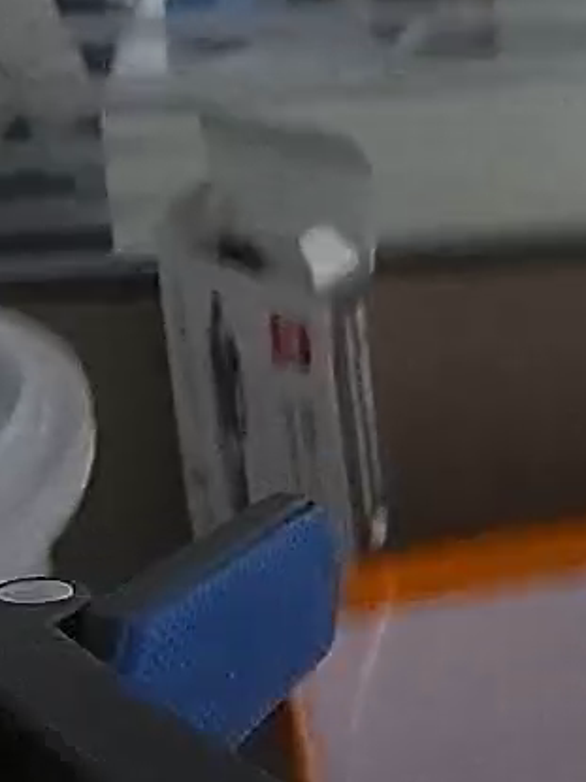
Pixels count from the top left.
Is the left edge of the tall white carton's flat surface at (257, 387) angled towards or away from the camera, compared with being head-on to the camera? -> away
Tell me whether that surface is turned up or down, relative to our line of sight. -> down
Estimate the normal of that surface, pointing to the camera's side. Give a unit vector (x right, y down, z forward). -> (-0.68, 0.36, -0.64)
